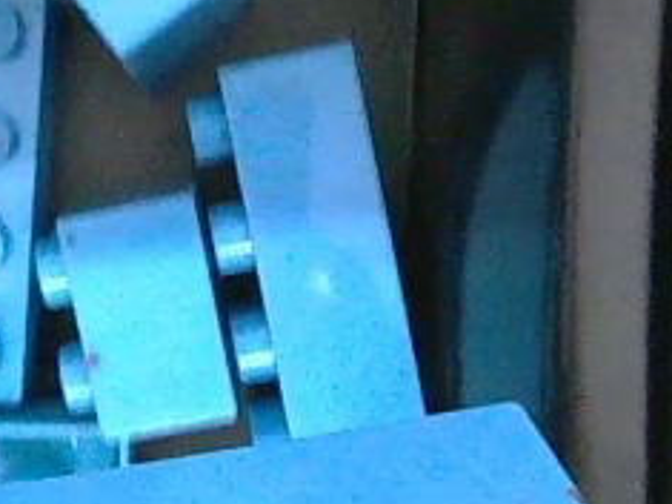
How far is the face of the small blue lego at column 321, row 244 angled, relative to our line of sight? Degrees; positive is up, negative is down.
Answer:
-3
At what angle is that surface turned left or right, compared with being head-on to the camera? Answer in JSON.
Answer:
{"direction": "right", "degrees": 5}
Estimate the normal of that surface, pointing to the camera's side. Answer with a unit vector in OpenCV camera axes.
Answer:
(0.10, 0.05, -0.99)
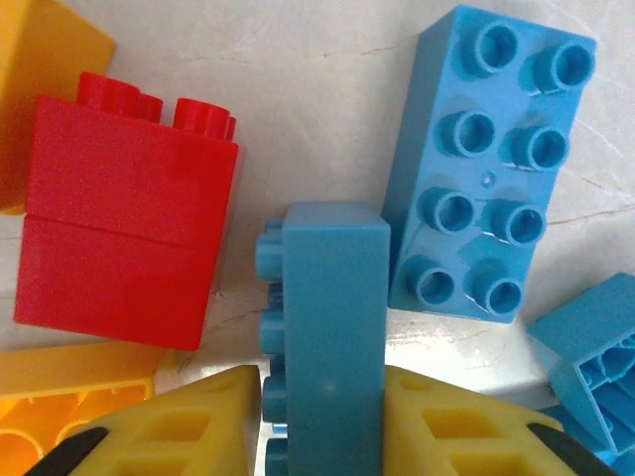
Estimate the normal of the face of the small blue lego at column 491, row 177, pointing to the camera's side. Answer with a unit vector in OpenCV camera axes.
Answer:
(0.12, 0.20, -0.97)
